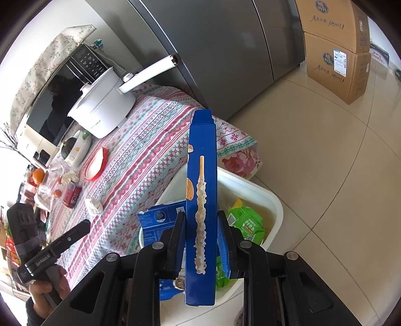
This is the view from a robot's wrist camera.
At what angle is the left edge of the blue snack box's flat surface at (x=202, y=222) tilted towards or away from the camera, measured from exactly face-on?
2 degrees away

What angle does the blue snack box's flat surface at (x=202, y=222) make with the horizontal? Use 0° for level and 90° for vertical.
22 degrees

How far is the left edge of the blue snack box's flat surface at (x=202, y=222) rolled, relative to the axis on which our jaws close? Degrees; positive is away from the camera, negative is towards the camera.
3

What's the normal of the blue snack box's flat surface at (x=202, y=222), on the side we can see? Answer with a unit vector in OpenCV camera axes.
(-0.05, -0.35, -0.94)

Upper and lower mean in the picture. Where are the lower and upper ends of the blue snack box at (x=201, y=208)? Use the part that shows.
(x=199, y=305) and (x=203, y=109)

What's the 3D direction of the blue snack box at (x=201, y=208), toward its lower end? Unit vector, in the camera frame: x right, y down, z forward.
(-0.02, 0.94, -0.35)

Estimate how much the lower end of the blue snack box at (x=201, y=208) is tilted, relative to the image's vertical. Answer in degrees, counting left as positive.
1

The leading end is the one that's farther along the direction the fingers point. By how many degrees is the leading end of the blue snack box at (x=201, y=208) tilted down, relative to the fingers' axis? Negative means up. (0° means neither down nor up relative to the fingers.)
-60

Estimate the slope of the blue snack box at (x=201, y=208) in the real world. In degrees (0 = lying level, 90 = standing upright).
9 degrees

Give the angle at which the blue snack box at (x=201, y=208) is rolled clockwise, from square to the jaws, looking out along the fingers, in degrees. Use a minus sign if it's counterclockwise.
1

